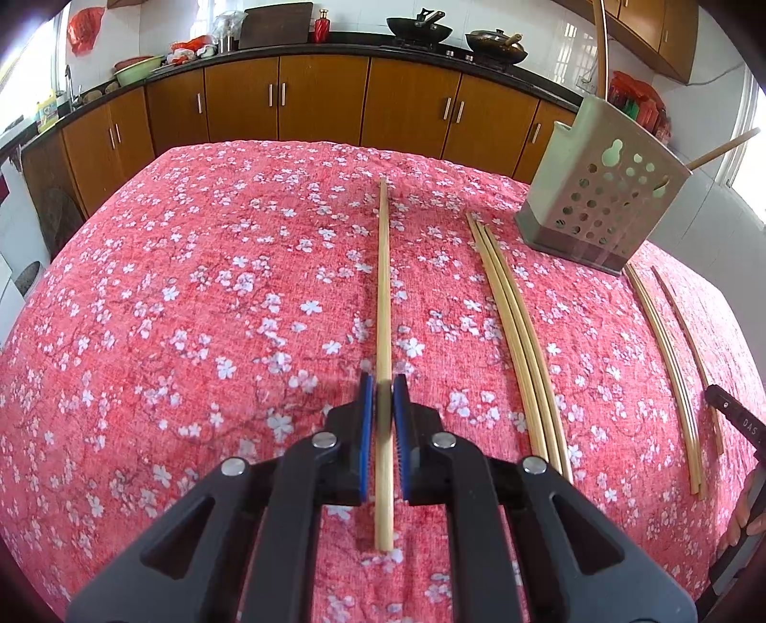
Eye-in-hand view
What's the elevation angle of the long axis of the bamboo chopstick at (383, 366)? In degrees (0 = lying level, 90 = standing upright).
2 degrees
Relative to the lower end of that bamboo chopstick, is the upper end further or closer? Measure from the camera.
Further
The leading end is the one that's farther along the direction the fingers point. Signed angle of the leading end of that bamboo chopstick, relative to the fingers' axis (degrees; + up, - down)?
35
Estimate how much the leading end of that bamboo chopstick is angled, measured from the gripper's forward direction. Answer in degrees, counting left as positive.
0
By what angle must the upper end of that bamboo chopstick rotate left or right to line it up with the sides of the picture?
0 degrees
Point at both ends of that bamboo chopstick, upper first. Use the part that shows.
(383, 178) and (383, 551)
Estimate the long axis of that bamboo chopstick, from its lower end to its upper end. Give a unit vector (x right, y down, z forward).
[0.00, -0.76, 0.65]
